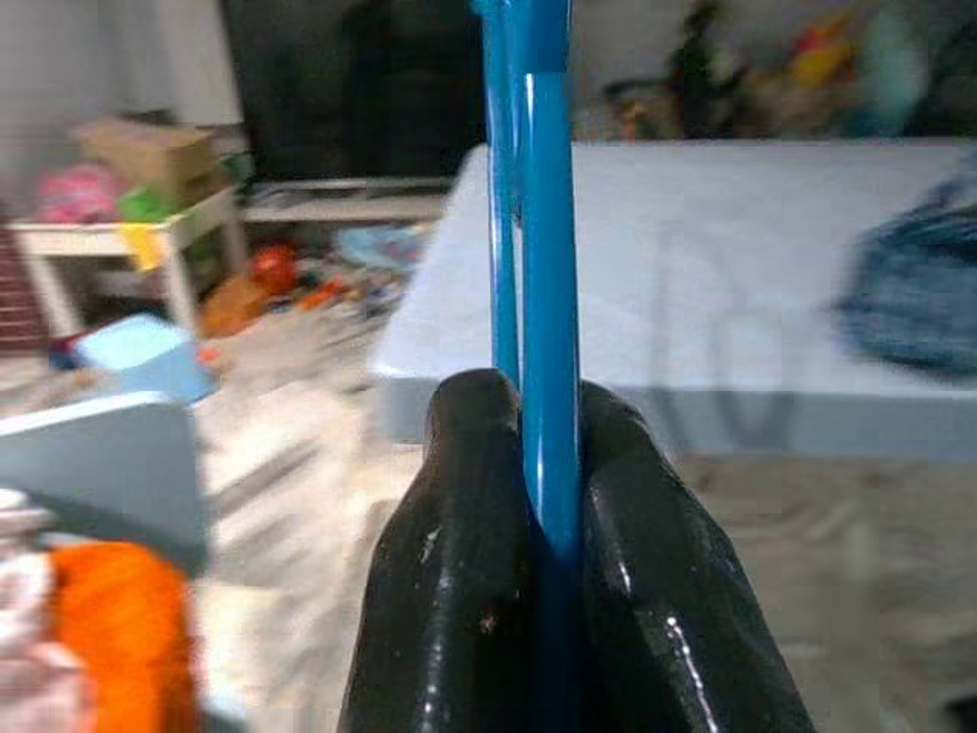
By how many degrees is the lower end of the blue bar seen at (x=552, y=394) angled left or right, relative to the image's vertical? Right by 1 degree
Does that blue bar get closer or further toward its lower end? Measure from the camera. Closer
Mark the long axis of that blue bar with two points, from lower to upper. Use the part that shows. (x=559, y=731) and (x=544, y=72)
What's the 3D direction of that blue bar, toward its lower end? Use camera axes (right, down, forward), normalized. (-0.01, 0.95, -0.32)
